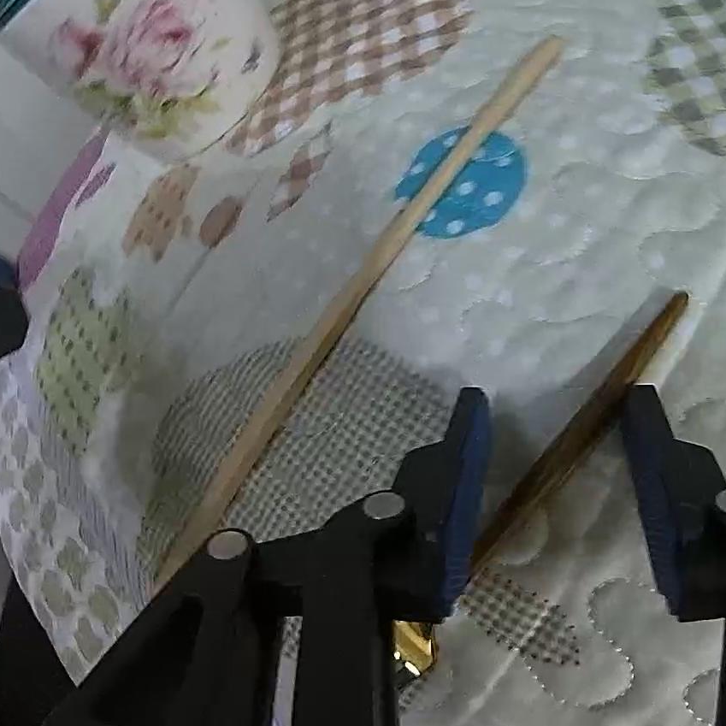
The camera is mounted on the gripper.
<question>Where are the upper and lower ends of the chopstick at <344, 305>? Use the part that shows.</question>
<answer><561, 39> and <166, 592></answer>
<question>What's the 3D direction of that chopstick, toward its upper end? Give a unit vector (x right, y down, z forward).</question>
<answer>(0.58, -0.81, -0.06)</answer>
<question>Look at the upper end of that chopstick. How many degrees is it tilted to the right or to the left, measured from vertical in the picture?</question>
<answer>36 degrees to the right</answer>
